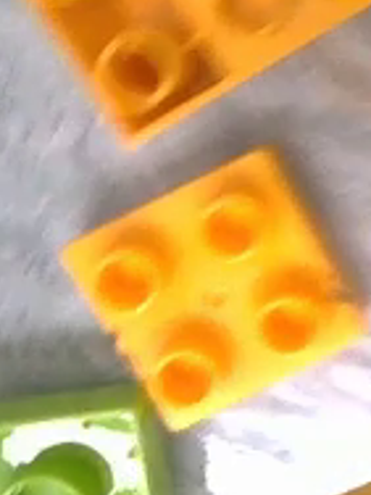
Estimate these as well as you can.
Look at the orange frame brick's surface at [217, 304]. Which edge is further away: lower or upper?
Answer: the lower edge
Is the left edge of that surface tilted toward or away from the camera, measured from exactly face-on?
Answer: away from the camera
